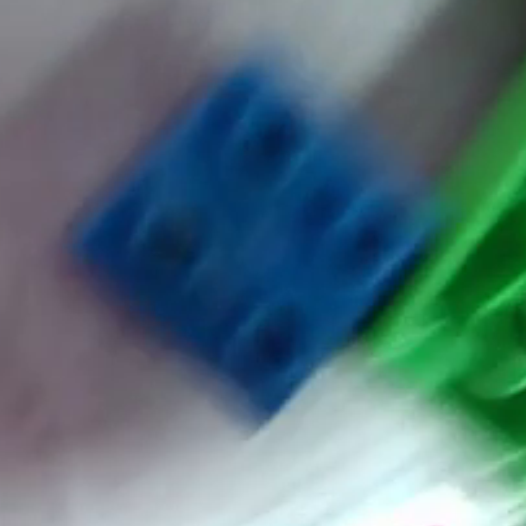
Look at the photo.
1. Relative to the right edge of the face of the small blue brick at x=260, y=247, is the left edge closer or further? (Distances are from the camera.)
Closer.
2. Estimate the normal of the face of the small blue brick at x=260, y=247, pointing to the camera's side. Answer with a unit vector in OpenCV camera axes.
(0.19, 0.15, -0.97)
